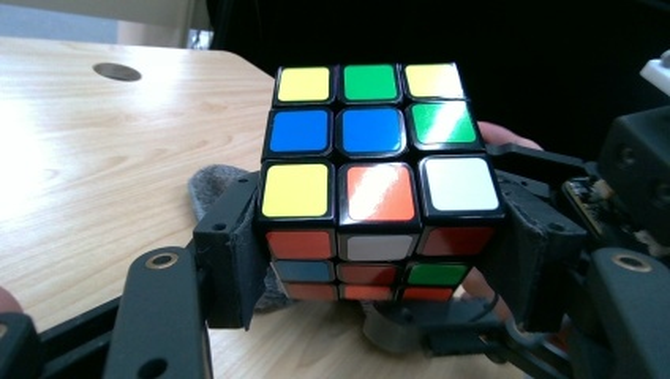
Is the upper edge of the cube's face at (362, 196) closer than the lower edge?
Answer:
no
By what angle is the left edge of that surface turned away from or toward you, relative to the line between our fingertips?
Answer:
away by 4°
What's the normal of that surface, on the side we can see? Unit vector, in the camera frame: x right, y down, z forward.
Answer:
[-0.07, -0.47, -0.88]
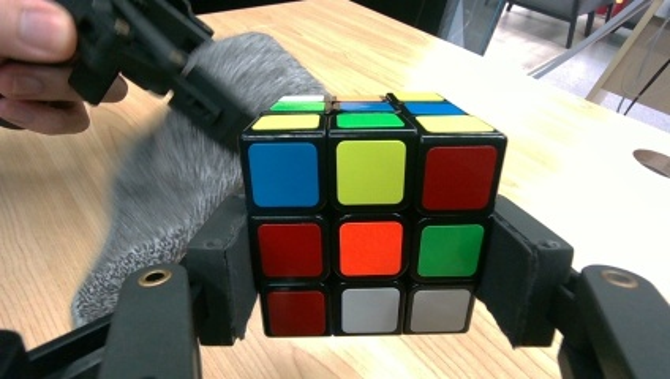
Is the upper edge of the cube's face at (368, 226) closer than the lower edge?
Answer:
yes
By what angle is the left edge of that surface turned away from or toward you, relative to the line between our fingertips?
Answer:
0°
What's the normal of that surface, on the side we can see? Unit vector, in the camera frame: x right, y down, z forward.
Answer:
[0.01, 0.37, -0.93]
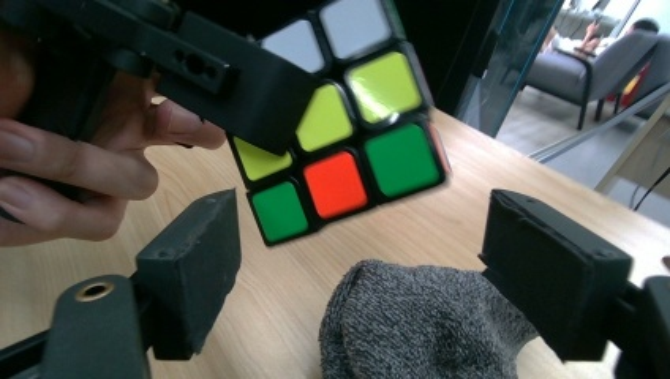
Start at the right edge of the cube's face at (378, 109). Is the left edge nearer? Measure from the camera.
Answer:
no
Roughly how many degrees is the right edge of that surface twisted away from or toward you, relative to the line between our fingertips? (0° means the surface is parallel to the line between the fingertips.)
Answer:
toward by 17°
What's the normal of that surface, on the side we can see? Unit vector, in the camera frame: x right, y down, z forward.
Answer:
[-0.29, 0.16, -0.94]
